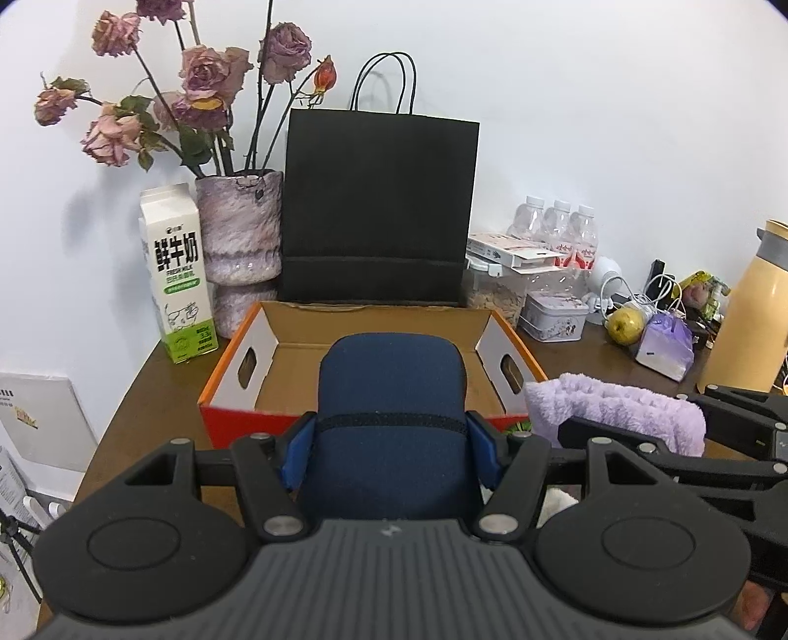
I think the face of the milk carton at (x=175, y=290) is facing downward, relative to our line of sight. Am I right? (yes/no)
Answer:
Yes.
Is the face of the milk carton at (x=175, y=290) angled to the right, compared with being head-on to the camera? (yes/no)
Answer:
Yes.
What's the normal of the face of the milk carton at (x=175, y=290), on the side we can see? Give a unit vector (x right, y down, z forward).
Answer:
(0.72, 0.34, -0.61)
